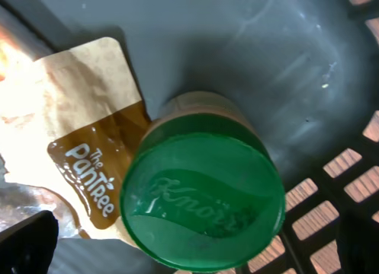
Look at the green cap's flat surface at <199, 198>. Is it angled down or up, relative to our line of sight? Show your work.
Normal (right, down, forward): x=-0.05, y=0.29, z=-0.96
Result: Down
